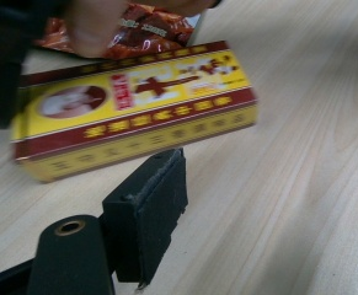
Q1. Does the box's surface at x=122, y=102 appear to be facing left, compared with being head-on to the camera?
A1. yes

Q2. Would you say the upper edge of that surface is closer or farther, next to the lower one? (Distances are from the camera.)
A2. farther

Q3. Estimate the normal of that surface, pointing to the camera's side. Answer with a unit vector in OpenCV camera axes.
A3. x=-0.16, y=-0.52, z=-0.84

